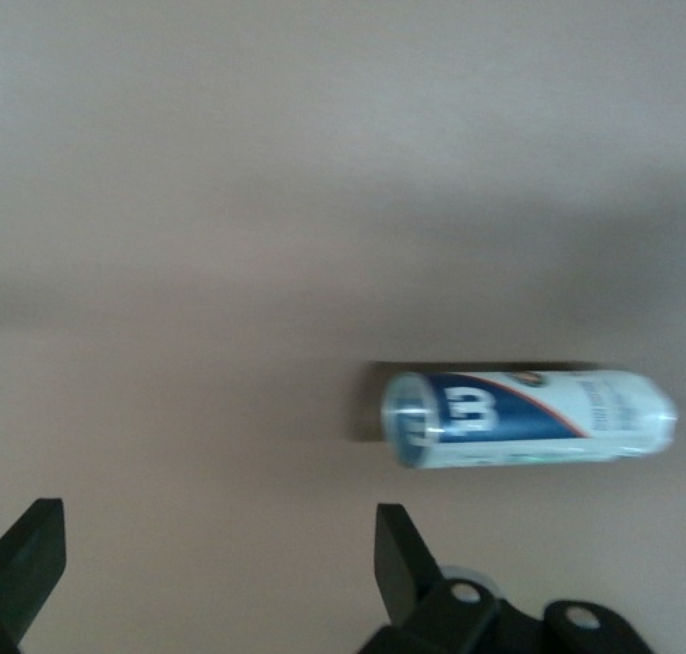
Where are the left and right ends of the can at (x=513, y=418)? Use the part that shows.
(x=382, y=421) and (x=676, y=415)
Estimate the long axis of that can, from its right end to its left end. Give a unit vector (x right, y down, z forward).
x=-0.97, y=0.00, z=-0.24
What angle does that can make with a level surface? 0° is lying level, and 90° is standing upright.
5°
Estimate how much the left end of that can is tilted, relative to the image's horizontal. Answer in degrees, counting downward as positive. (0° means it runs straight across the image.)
1
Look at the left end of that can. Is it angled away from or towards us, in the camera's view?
towards us
